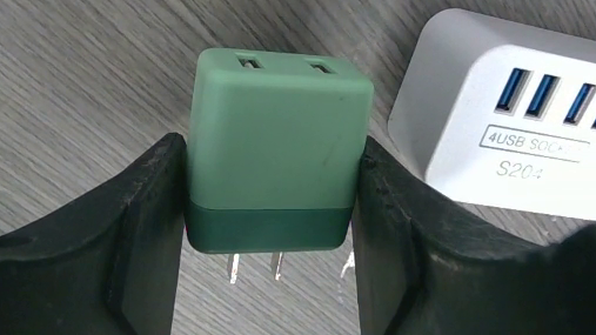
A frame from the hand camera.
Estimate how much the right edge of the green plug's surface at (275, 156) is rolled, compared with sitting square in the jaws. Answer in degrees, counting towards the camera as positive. -9
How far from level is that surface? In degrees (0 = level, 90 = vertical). 5 degrees
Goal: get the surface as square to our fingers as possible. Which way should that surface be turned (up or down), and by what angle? Turn it down by 30 degrees
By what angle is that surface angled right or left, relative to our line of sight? Right by 10 degrees
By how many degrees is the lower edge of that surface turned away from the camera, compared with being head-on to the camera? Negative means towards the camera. 28
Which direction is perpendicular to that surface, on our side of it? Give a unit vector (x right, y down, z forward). x=0.20, y=0.48, z=-0.86
